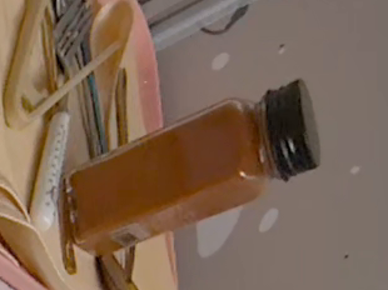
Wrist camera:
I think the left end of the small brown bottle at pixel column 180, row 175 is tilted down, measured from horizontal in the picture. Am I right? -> yes
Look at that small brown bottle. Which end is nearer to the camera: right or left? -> the right end
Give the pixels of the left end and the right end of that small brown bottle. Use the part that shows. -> column 66, row 225 and column 313, row 118
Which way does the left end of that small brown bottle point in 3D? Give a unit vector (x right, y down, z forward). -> (-0.92, 0.33, 0.23)
